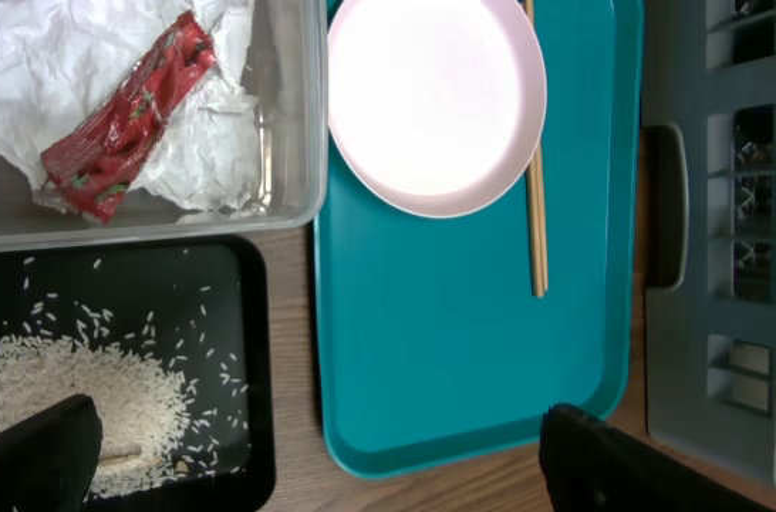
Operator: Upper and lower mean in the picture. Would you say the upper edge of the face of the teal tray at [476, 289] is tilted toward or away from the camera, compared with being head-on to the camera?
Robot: toward the camera
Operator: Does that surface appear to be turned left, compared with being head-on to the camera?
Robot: no
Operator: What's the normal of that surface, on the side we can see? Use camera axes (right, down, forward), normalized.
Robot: [0.44, 0.10, -0.89]
